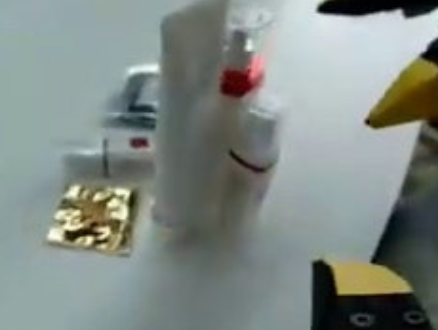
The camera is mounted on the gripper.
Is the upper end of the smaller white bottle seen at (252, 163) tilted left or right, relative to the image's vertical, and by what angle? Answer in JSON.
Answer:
{"direction": "right", "degrees": 15}
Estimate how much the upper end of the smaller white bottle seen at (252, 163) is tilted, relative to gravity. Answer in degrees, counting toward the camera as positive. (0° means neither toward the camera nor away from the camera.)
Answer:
-2
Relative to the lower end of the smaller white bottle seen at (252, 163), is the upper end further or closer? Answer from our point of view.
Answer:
closer
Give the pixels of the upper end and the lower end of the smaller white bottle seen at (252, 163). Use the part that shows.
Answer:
(269, 92) and (231, 232)
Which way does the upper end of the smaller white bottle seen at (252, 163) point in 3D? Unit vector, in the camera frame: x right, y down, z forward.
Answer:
x=0.15, y=-0.73, z=-0.67
